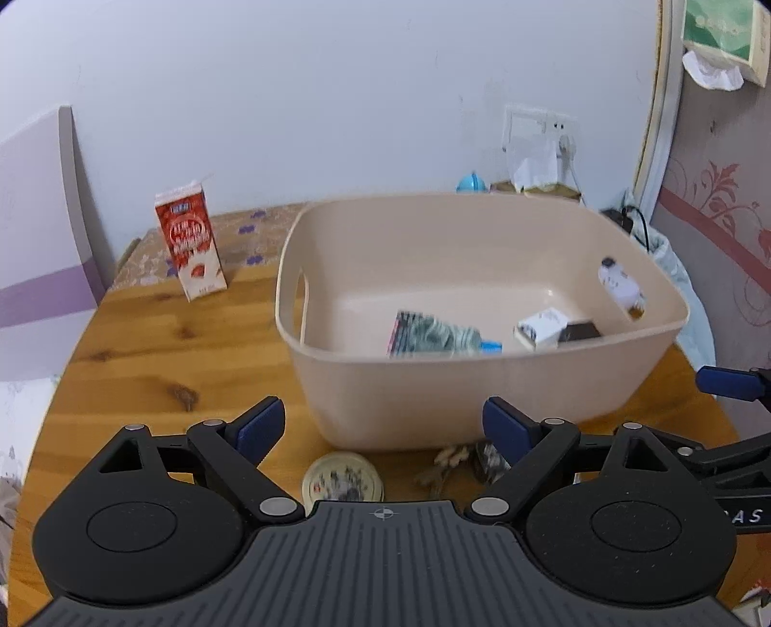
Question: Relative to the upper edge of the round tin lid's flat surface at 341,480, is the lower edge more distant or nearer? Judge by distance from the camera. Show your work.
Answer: Normal (right, down, forward): [0.00, -0.75, -0.67]
Result: Nearer.

